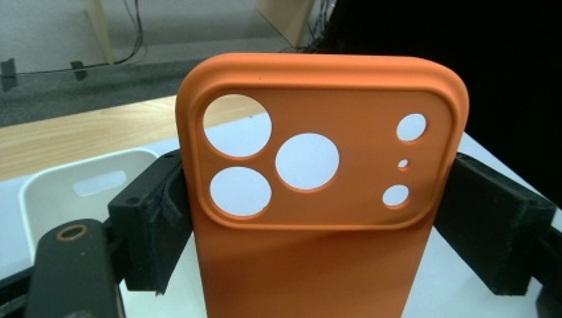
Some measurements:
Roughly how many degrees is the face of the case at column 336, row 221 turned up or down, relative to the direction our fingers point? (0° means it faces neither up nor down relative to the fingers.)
down by 7°
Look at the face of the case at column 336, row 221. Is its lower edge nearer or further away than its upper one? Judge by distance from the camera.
further away
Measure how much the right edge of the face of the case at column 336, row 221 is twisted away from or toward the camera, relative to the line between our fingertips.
away by 1°
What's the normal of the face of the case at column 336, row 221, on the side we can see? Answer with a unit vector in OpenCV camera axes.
[0.01, 0.41, -0.91]
